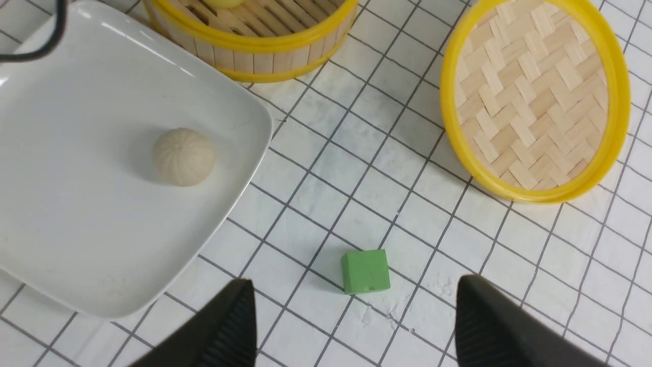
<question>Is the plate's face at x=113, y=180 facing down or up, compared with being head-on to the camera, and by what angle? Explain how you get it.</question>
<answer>Normal (right, down, forward): [0.13, -0.31, -0.94]
Result: 19° up</answer>
